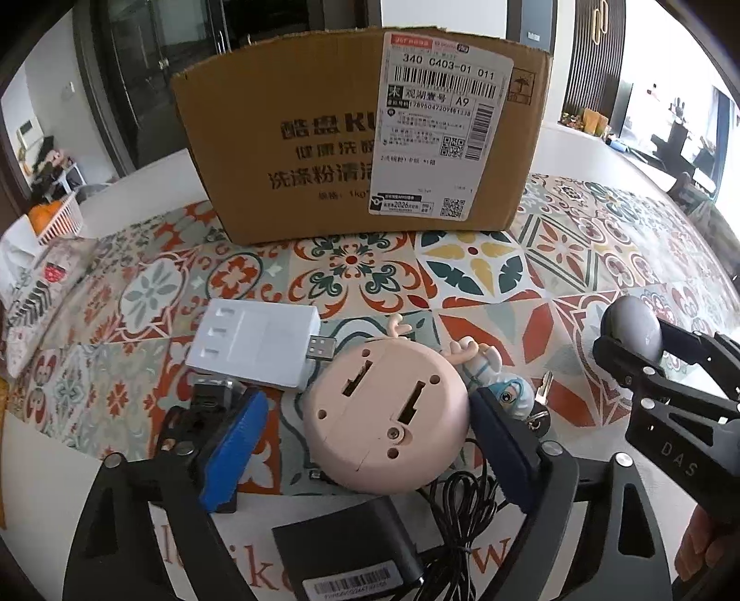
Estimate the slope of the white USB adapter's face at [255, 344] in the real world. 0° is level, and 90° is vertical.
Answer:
4 degrees
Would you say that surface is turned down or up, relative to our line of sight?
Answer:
Up
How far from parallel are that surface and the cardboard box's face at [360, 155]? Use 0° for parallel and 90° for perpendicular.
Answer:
88 degrees
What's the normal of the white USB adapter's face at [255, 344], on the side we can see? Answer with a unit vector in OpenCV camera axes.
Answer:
(-0.05, -0.55, -0.83)
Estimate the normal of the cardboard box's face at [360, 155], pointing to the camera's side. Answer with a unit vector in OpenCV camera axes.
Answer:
(0.05, 0.81, -0.58)
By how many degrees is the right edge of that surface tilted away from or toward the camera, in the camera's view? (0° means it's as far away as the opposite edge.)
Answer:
1 degree away
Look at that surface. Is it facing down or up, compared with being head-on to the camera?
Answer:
Down
